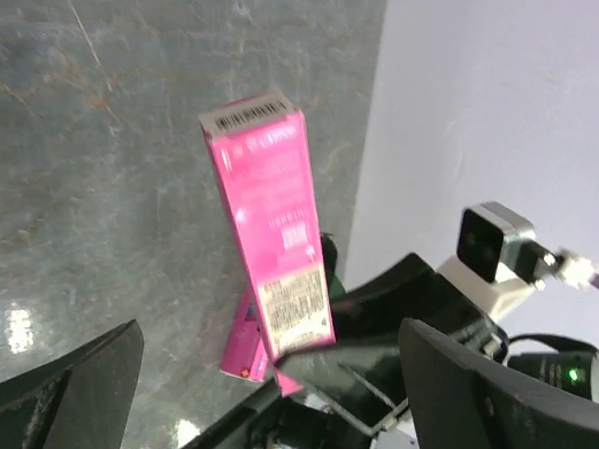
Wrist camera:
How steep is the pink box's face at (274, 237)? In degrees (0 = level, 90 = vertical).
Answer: 43°
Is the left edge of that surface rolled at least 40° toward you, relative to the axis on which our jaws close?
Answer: No
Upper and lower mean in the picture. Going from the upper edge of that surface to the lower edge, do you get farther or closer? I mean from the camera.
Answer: Farther
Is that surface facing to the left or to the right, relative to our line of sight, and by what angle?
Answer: Right by 25°
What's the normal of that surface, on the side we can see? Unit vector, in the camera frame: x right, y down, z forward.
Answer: (0.41, 0.46, -0.79)
